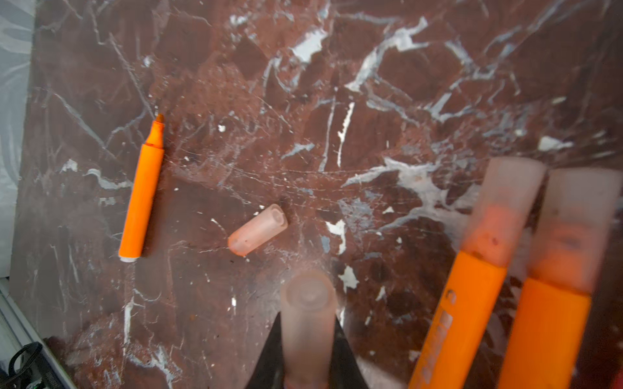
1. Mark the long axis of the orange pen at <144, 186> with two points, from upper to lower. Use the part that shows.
<160, 114> and <127, 261>
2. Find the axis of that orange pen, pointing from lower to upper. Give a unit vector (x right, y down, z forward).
x=0.31, y=-0.95, z=-0.09
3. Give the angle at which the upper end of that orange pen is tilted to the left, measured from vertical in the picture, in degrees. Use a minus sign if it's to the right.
-13
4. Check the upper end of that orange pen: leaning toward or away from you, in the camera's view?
toward me
